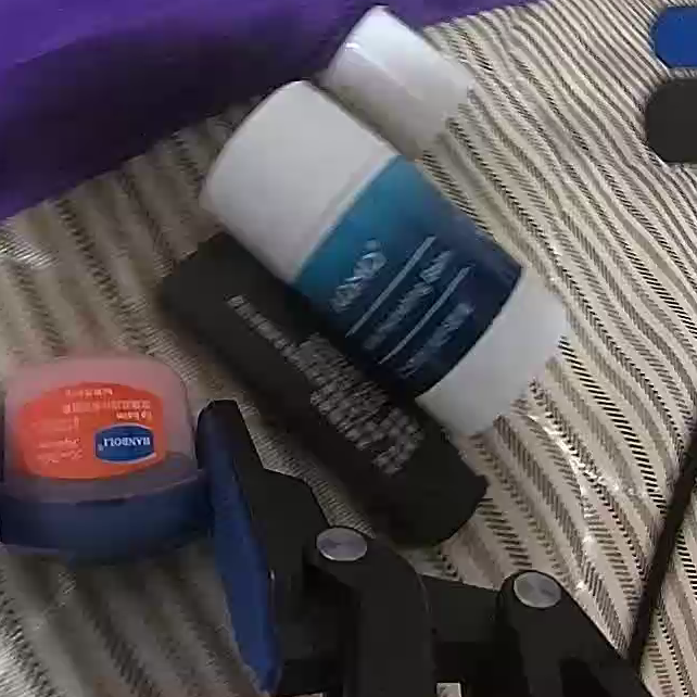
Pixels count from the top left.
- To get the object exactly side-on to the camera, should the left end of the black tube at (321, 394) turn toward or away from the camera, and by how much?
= Turn it away from the camera by 3 deg.
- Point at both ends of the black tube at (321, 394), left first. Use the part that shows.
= (180, 258) and (458, 531)
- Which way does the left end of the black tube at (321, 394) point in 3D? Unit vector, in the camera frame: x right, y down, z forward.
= [-0.73, -0.69, -0.03]
